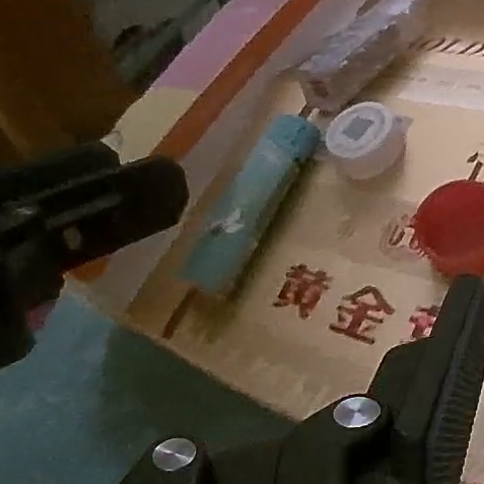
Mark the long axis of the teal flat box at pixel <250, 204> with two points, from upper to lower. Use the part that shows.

<302, 115> and <202, 295>

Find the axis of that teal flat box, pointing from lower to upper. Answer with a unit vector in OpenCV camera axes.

[0.48, -0.84, 0.27]

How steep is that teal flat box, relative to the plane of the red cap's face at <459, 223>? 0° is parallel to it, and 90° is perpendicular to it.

10 deg

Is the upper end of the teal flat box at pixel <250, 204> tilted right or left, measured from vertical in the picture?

Right

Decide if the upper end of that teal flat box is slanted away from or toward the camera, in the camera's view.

Away from the camera

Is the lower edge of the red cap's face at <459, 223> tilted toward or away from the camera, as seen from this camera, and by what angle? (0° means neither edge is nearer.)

Toward the camera by 24 deg

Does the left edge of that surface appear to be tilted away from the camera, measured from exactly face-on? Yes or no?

Yes

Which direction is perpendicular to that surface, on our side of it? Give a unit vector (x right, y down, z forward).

[-0.60, -0.37, -0.71]

